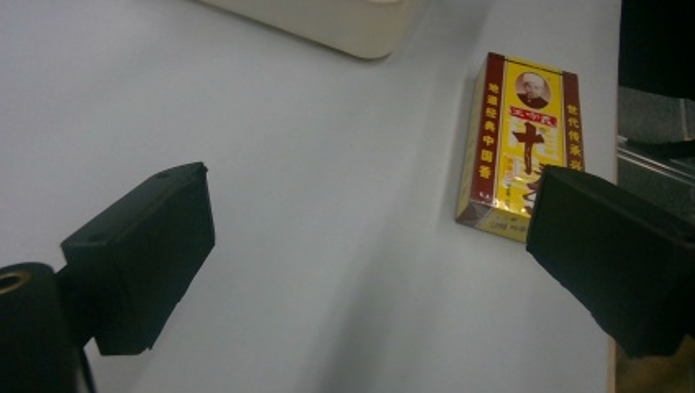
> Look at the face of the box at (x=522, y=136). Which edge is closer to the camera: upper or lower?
lower
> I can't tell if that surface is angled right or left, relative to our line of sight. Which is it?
right
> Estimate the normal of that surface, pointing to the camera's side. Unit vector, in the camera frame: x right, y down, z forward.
x=0.08, y=-0.52, z=-0.85
